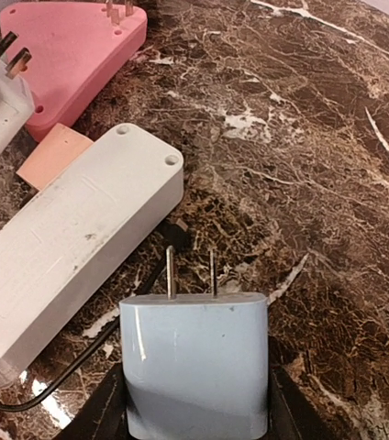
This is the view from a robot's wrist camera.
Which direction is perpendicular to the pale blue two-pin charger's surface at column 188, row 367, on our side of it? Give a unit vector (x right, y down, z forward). (-0.01, -0.17, -0.99)
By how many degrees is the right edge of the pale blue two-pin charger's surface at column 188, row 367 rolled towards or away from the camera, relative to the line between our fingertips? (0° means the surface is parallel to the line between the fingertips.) 0 degrees
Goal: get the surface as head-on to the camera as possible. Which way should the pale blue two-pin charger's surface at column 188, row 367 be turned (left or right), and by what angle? turn it 2 degrees right
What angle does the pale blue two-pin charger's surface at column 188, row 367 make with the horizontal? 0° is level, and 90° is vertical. 13 degrees
